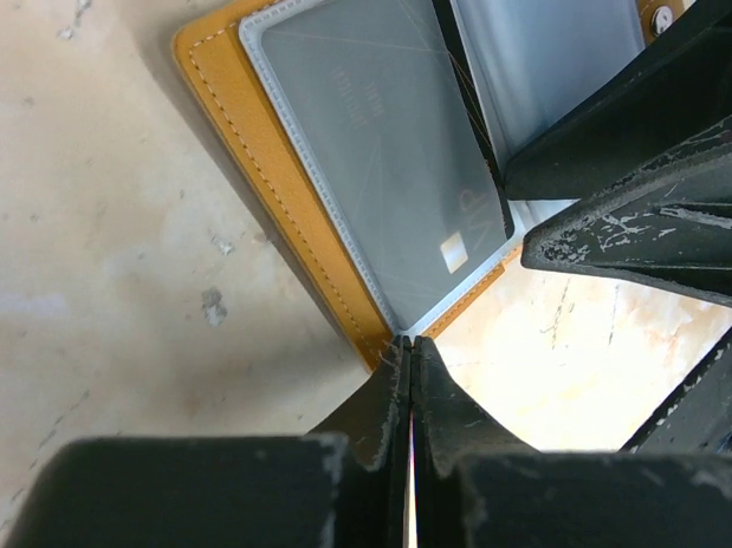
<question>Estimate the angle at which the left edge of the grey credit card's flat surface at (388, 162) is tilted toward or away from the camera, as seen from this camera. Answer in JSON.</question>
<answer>{"direction": "toward", "degrees": 35}</answer>
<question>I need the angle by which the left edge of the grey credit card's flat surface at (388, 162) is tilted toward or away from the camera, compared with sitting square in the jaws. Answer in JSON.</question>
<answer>{"direction": "toward", "degrees": 38}</answer>
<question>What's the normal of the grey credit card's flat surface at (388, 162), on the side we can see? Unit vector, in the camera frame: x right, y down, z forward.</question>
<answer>x=0.54, y=0.15, z=-0.83</answer>
